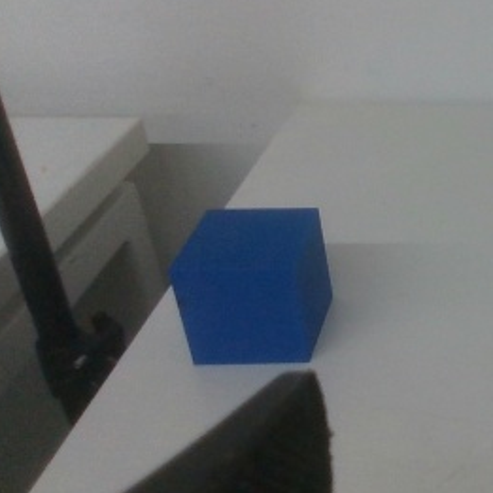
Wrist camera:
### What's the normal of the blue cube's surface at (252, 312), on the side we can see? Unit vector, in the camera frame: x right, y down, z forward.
x=-0.25, y=0.57, z=-0.78

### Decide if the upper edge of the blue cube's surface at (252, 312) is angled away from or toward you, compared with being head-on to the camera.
Toward

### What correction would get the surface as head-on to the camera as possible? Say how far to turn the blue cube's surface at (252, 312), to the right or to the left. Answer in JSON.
{"turn": "right", "degrees": 17}

